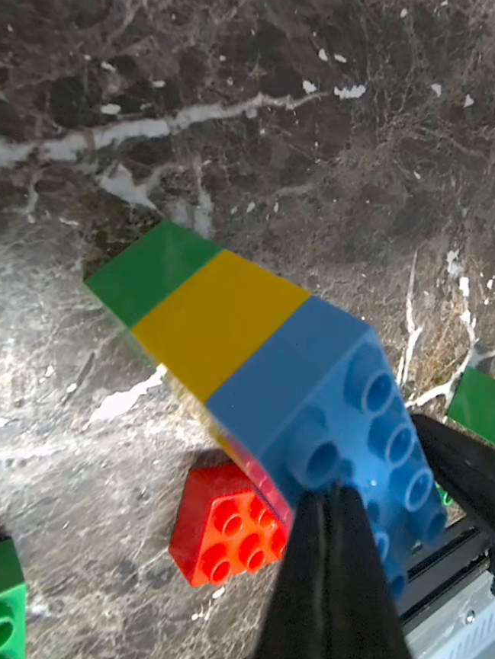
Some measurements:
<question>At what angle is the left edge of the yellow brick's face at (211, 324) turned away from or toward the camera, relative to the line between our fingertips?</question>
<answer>20° away from the camera</answer>
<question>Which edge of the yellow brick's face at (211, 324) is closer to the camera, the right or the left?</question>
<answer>The right edge</answer>
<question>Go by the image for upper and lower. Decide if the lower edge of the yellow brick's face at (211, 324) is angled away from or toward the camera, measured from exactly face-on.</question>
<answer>Toward the camera</answer>
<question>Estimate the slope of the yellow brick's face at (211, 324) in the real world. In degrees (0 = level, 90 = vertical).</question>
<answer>87°</answer>
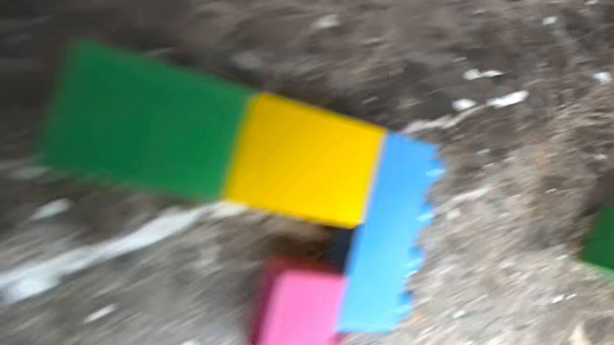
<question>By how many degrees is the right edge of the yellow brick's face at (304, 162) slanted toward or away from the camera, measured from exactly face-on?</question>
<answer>6° away from the camera</answer>
